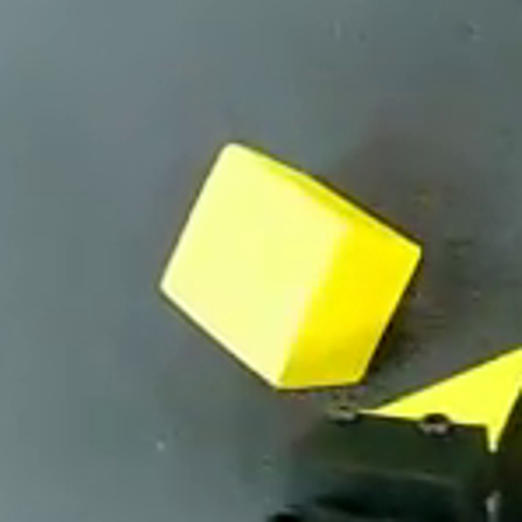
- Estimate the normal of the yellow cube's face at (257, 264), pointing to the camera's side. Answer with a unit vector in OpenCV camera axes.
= x=-0.53, y=-0.10, z=-0.84
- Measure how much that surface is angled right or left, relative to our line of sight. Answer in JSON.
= {"direction": "left", "degrees": 32}
